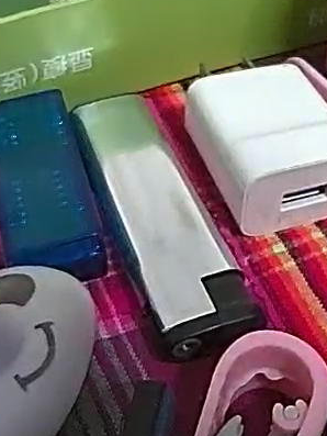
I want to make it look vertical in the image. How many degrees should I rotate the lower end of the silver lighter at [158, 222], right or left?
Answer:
Turn it 25° left
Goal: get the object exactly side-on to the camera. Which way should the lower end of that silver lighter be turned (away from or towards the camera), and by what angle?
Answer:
Turn it 42° away from the camera
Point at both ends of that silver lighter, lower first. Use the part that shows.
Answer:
[218, 348] and [100, 96]
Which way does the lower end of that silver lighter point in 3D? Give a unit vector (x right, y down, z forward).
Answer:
[0.33, 0.69, -0.64]
